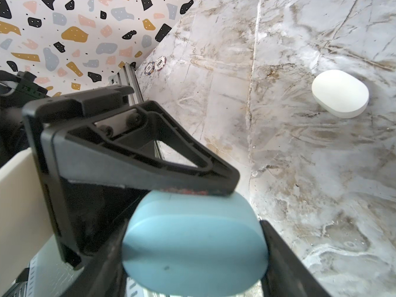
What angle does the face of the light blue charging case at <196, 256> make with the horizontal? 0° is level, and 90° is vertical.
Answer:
50°
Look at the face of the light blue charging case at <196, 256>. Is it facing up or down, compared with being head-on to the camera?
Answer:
down
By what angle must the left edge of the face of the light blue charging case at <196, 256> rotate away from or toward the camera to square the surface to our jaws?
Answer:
turn it toward the camera by 1°
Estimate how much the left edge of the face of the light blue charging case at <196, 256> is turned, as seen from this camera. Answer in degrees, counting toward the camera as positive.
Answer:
-1
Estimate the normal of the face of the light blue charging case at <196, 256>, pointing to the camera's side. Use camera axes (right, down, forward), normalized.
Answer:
x=-0.01, y=0.36, z=-0.93
